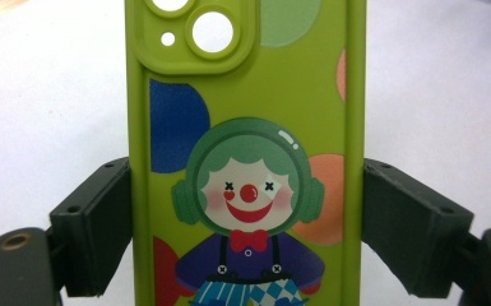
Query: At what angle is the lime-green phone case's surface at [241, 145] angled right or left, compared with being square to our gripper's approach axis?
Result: left by 1°
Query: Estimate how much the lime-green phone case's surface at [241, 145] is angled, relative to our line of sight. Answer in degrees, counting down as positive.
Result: 3
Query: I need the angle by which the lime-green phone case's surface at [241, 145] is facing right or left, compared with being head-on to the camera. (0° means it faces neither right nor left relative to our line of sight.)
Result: right by 3°
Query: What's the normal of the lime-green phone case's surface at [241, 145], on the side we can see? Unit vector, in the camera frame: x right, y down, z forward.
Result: [0.07, 0.08, -0.99]
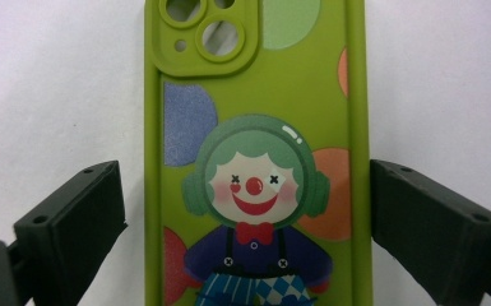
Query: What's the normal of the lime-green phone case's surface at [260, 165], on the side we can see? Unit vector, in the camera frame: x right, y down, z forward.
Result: [-0.06, -0.08, -1.00]
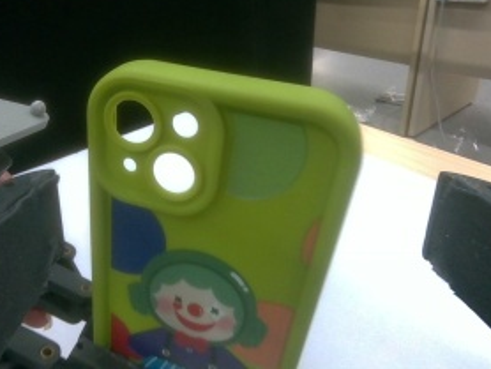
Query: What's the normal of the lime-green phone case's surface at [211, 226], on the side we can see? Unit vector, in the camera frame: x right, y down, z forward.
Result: [-0.16, 0.45, -0.88]
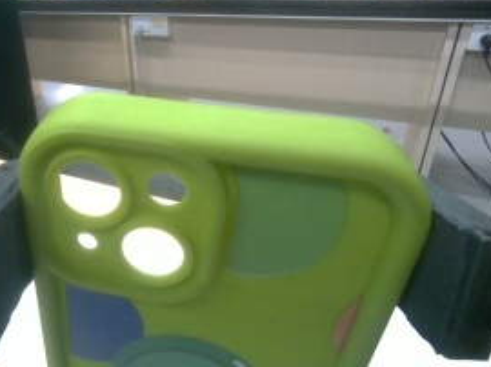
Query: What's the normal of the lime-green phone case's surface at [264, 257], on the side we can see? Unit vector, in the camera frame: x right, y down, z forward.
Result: [0.05, 0.45, -0.89]
